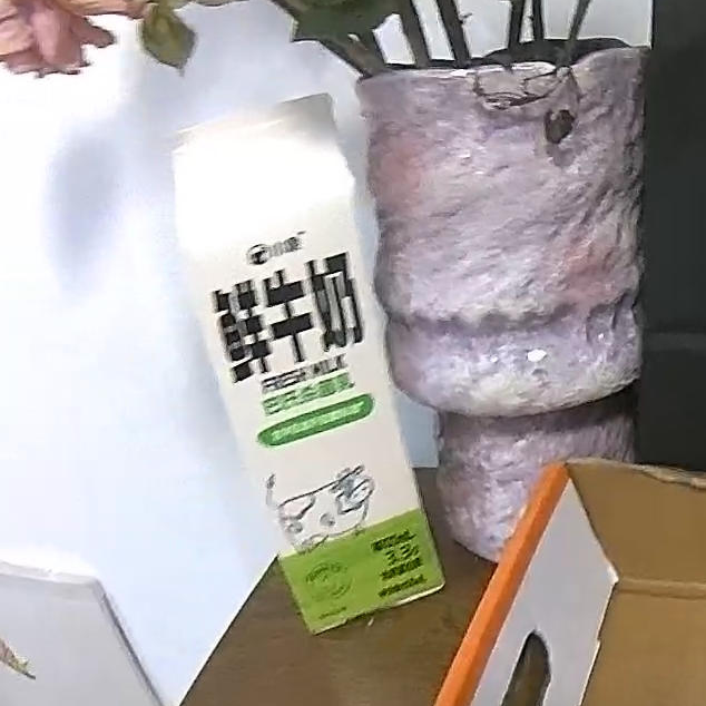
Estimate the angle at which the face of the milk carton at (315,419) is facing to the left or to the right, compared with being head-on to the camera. 7° to the right.
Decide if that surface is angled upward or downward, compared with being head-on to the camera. Downward.
